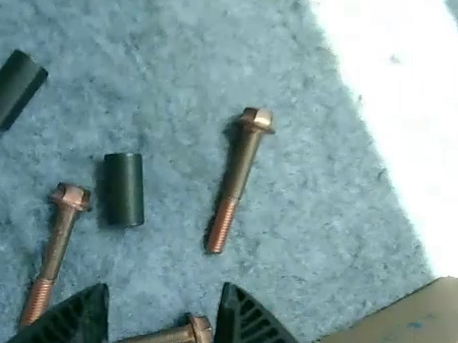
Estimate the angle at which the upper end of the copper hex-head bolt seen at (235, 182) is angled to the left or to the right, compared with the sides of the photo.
18° to the right
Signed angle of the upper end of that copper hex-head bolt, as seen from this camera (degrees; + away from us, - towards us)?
1
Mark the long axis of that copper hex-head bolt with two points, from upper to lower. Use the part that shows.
(259, 108) and (212, 253)
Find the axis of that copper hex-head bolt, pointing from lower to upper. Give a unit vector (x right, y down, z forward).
(0.29, -0.95, 0.03)
